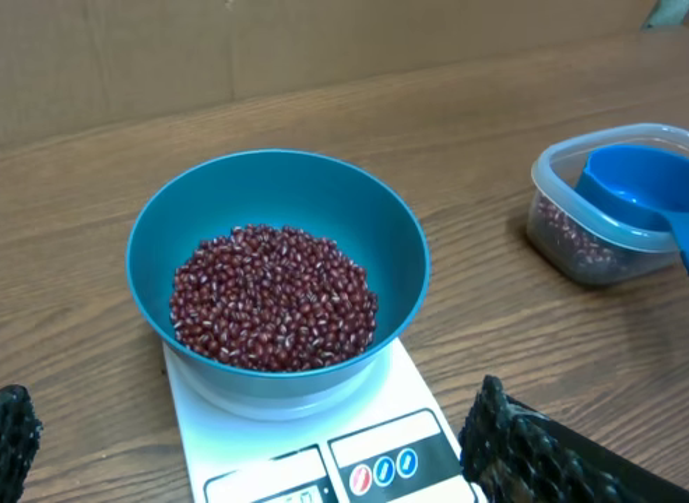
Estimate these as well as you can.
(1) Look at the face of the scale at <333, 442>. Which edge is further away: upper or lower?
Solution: the upper edge
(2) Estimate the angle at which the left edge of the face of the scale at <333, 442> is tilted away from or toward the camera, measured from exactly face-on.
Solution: toward the camera by 10°
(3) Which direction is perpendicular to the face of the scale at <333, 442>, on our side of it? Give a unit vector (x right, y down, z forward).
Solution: [0.17, -0.62, -0.77]
